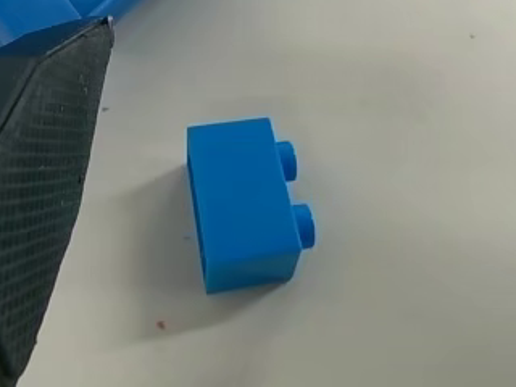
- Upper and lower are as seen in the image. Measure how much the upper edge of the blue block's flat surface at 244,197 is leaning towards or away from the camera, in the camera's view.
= 24° away.
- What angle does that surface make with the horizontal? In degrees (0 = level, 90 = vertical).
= 4°.
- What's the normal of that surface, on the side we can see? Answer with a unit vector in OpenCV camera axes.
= x=0.00, y=-0.41, z=-0.91
